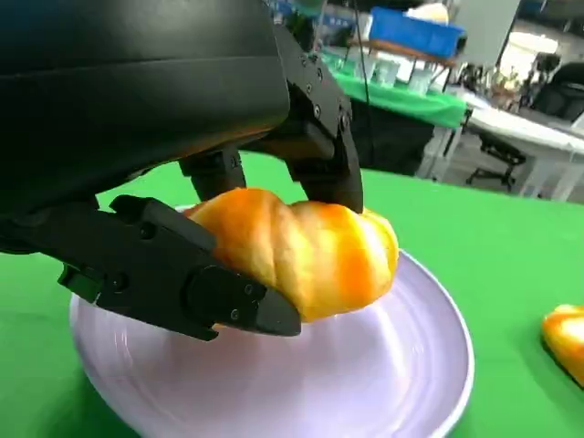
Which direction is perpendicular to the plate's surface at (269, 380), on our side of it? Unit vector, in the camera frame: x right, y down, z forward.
x=0.19, y=-0.87, z=-0.45

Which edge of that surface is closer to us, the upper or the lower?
Lower.

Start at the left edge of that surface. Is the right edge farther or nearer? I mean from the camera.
Farther.

